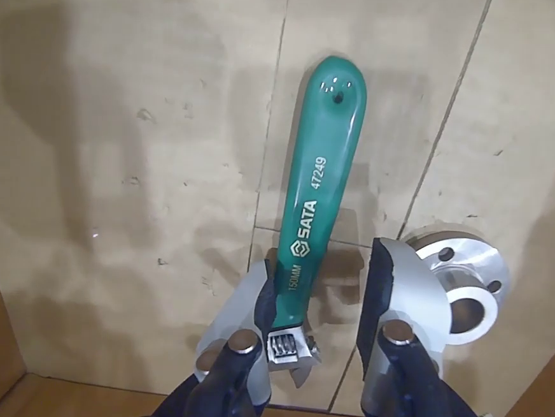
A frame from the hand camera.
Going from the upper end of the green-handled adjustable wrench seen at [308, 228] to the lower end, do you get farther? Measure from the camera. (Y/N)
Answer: Y
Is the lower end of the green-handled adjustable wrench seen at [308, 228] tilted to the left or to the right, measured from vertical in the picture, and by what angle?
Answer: To the left by 11 degrees.
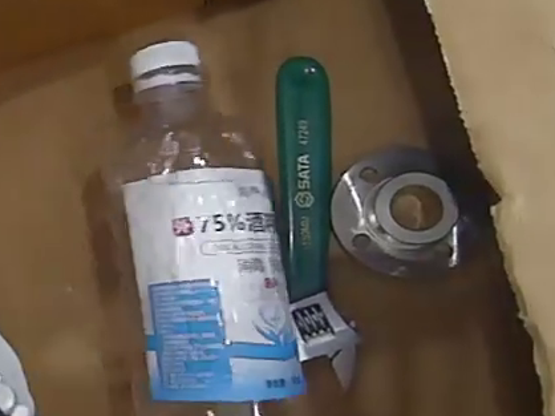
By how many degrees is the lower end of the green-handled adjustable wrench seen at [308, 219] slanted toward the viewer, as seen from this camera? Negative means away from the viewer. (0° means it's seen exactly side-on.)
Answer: 3
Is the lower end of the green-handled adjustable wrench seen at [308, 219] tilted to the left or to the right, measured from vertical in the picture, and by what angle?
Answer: To the right by 5 degrees.
